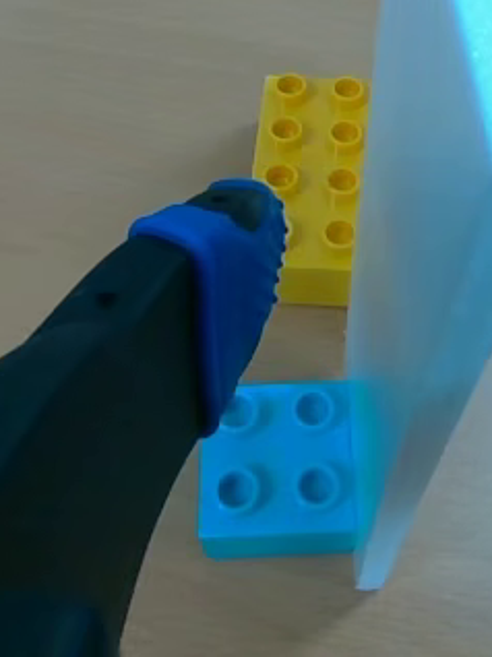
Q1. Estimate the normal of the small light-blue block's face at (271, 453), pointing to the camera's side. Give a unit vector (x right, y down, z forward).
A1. (-0.05, -0.38, -0.92)

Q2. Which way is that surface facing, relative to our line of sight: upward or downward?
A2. upward

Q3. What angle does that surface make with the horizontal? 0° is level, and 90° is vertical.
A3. 3 deg

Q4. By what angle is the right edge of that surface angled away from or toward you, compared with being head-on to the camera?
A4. 1 deg toward me

